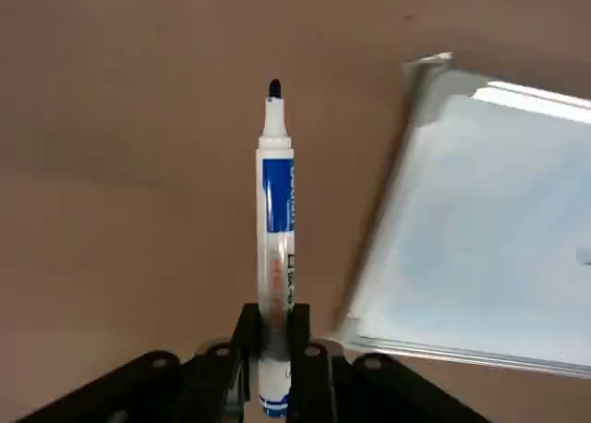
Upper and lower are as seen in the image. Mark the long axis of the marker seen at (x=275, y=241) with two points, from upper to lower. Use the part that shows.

(x=276, y=79) and (x=274, y=417)

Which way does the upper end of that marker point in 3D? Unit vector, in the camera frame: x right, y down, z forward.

[0.01, -0.99, -0.12]

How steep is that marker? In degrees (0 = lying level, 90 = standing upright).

20°.

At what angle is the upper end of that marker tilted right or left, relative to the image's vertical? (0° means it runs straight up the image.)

0°.

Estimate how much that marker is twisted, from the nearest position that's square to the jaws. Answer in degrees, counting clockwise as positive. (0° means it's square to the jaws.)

1

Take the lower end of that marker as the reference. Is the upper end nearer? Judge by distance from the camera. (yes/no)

Yes.

